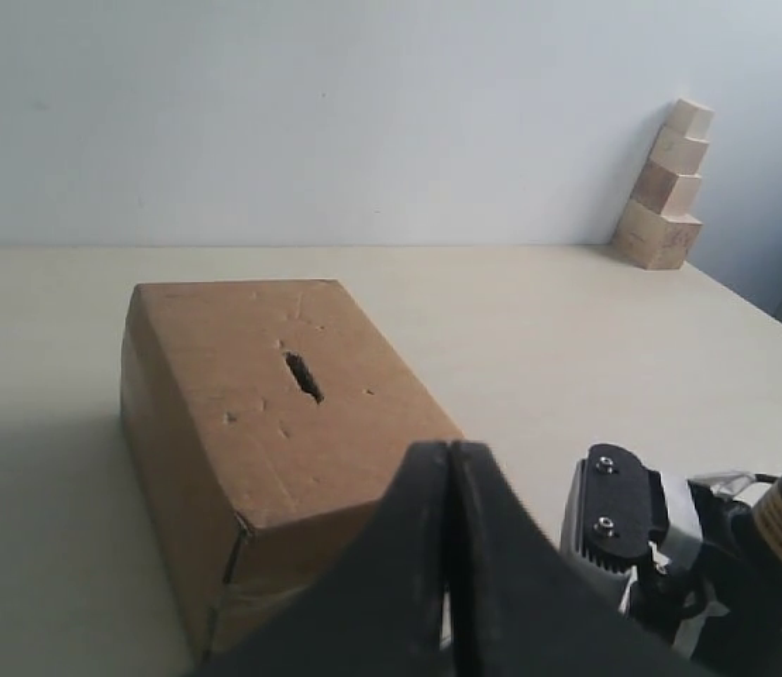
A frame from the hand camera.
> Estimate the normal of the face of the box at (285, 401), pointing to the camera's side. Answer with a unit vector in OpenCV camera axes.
[0.26, -0.82, -0.51]
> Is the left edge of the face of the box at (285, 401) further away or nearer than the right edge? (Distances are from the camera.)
nearer
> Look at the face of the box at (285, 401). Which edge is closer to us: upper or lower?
the lower edge
